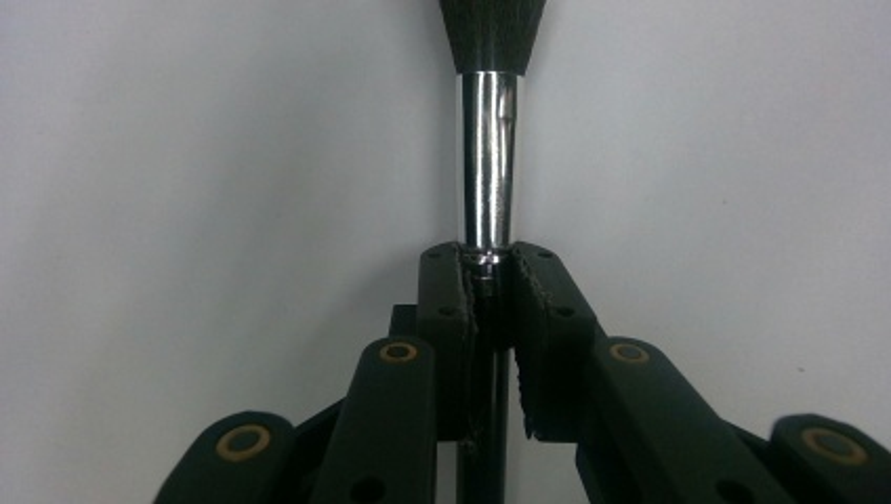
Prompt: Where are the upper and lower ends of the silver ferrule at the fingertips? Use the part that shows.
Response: <490, 72> and <484, 263>

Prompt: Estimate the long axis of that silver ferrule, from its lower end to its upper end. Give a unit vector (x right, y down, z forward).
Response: x=0.01, y=-0.97, z=-0.23

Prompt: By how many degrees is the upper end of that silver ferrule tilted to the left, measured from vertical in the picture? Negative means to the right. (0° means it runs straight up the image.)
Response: -2

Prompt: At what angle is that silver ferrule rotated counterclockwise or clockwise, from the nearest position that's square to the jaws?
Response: 0 deg

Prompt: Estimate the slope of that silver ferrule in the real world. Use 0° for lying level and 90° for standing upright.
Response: 4 deg

